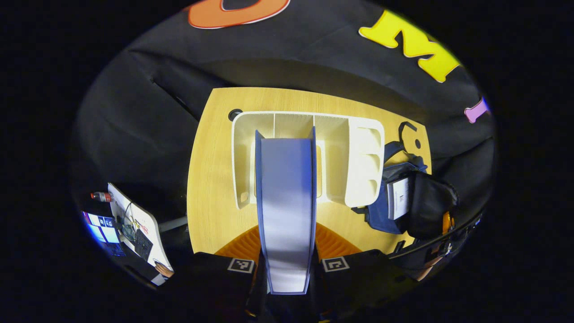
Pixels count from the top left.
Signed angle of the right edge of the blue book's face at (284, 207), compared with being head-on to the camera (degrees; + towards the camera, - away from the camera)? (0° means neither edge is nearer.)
2
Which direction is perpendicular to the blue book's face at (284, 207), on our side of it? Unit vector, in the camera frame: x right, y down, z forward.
[-0.01, -0.11, -0.99]
